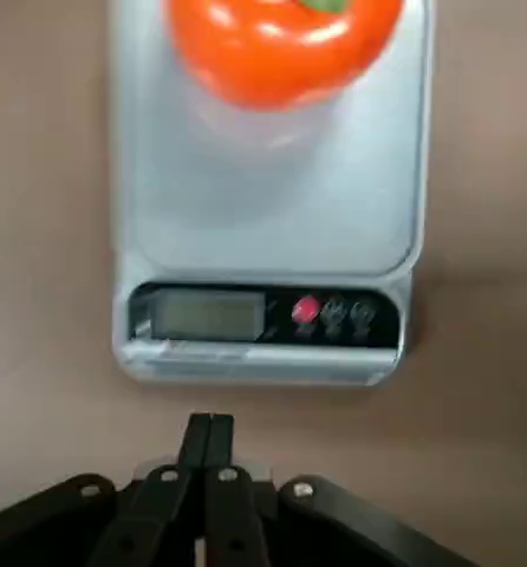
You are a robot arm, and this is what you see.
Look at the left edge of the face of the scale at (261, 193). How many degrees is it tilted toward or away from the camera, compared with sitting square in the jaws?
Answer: Toward by 3°
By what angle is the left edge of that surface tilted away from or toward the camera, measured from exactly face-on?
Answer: Toward by 5°
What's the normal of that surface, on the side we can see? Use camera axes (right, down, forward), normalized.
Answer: x=0.09, y=0.10, z=-0.99
